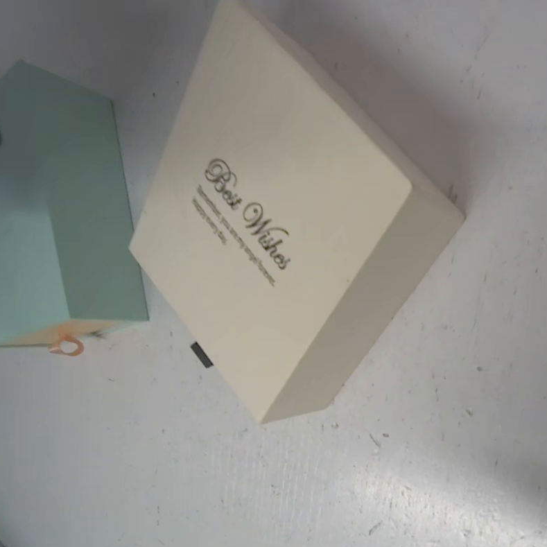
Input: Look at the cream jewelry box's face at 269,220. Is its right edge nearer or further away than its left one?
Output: Nearer
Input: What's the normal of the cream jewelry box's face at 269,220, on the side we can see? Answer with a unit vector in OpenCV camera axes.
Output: [-0.63, -0.08, -0.77]
